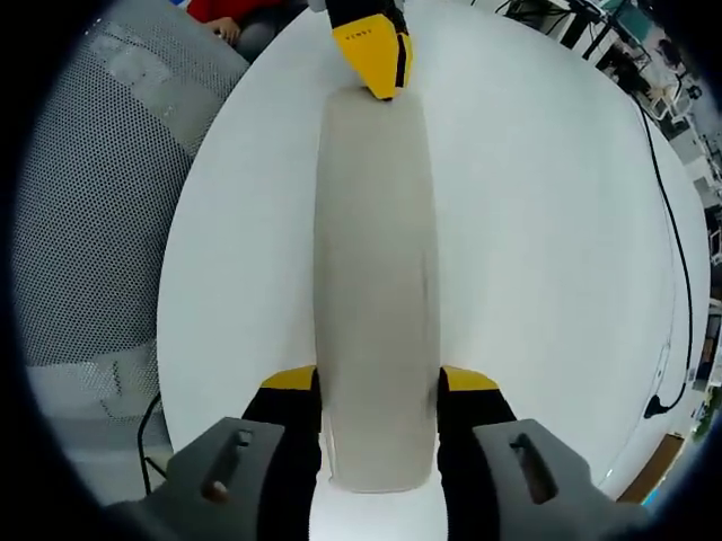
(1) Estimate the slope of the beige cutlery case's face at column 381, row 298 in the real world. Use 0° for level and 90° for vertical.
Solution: 2 degrees
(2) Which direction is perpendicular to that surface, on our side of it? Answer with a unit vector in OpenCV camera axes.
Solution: (-0.06, -0.07, -1.00)
